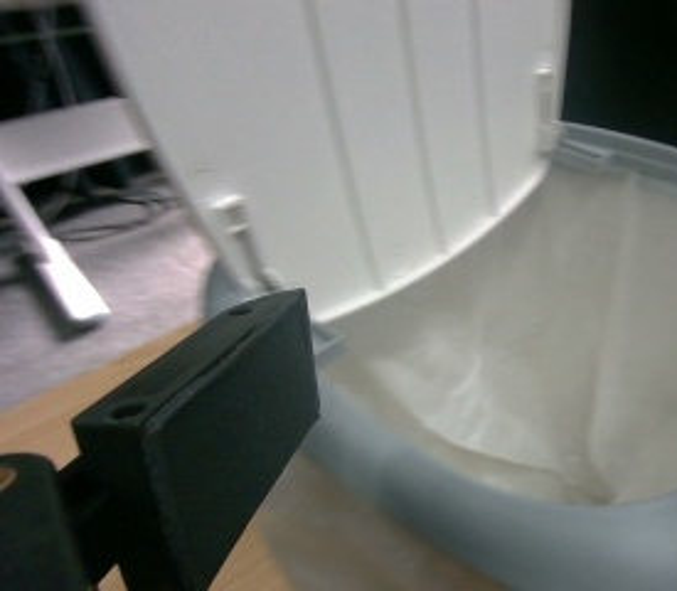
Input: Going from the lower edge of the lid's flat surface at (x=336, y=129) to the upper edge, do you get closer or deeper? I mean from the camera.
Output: Closer.
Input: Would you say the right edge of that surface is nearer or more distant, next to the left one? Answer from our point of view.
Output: More distant.
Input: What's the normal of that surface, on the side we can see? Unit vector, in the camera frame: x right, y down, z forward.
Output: [0.59, 0.32, -0.75]
